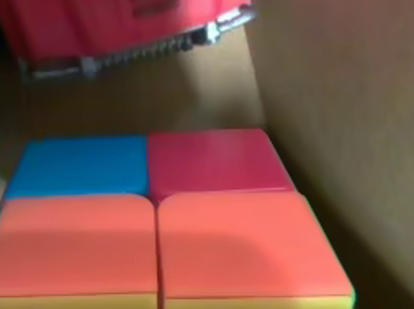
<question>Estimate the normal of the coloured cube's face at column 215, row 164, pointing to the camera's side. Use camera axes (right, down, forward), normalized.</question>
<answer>(0.04, -0.88, -0.48)</answer>
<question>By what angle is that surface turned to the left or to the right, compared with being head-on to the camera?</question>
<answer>Right by 6 degrees.</answer>
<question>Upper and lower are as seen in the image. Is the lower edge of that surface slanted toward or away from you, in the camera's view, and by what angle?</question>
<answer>Toward by 61 degrees.</answer>
